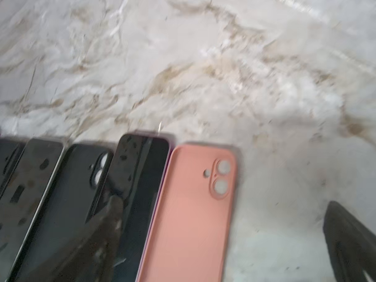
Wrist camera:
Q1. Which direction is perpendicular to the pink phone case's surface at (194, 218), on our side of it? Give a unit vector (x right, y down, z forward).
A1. x=-0.39, y=-0.26, z=-0.88

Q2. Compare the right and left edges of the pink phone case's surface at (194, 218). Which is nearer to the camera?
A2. the right edge

